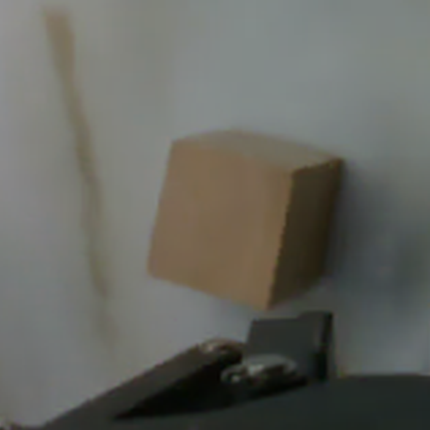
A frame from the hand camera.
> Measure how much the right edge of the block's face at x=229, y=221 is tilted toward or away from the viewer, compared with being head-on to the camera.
Toward by 27°.
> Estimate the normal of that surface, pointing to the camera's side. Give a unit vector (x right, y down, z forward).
x=-0.46, y=0.11, z=-0.88
